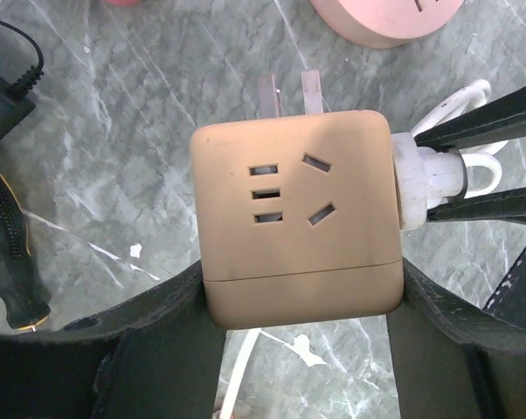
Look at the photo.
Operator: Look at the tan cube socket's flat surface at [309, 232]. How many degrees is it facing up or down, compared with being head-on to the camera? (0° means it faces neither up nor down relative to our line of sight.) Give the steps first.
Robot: Normal (right, down, forward): (-0.12, 0.00, -0.99)
Result: Down by 4 degrees
